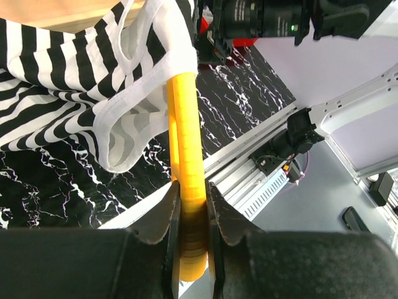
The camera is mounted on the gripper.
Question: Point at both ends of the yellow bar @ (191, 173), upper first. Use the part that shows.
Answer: (185, 73) and (197, 280)

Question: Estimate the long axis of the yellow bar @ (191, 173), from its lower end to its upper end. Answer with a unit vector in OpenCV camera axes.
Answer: x=-0.06, y=-1.00, z=-0.05

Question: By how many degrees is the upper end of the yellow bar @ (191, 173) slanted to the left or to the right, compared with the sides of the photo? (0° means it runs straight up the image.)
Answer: Left by 3 degrees

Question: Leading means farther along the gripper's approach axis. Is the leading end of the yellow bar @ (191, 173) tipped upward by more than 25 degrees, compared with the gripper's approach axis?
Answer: Yep

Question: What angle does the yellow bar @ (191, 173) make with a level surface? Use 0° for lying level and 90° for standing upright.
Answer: 26 degrees

